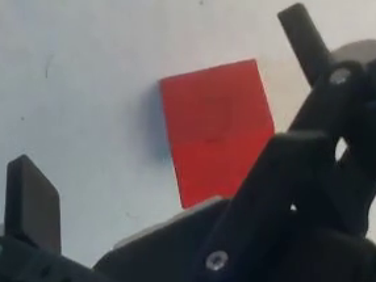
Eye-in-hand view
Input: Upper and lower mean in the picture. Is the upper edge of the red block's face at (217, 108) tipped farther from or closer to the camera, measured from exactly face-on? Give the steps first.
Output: Normal (right, down, forward): (-0.13, -0.67, -0.73)
Result: farther from the camera
